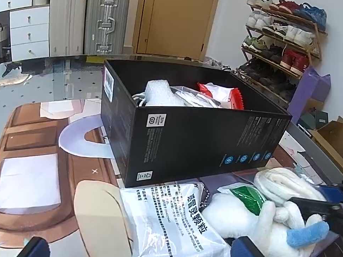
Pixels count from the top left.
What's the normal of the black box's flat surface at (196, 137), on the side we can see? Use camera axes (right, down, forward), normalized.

x=0.41, y=0.55, z=-0.73

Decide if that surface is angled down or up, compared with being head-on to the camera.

Down

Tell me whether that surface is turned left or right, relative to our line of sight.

Right

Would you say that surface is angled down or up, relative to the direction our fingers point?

Down

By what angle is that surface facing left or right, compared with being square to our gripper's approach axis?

Right by 21°

